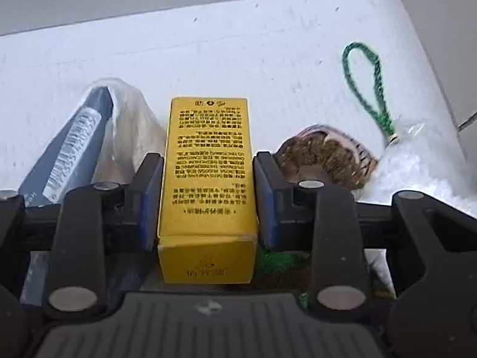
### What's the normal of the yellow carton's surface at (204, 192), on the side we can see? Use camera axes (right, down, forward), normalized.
[0.02, -0.64, -0.77]

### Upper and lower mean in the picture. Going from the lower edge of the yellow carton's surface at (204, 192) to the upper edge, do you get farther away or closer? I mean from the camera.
farther away

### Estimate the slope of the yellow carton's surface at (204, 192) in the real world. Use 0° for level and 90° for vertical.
26°

